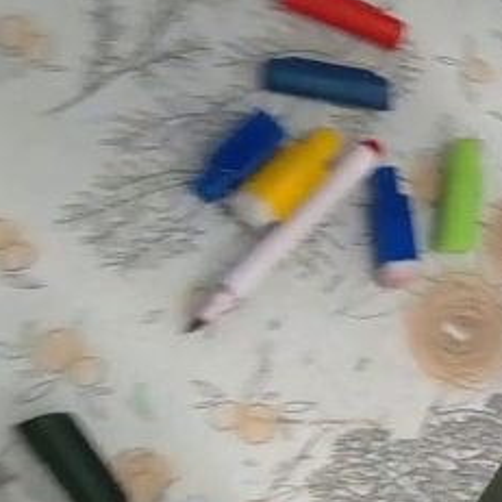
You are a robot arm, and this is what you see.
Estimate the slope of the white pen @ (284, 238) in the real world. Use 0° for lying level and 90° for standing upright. 2 degrees
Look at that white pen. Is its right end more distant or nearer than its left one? more distant
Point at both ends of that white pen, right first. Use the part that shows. (378, 146) and (188, 333)
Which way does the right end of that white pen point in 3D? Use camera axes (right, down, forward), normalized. x=0.68, y=-0.69, z=0.23
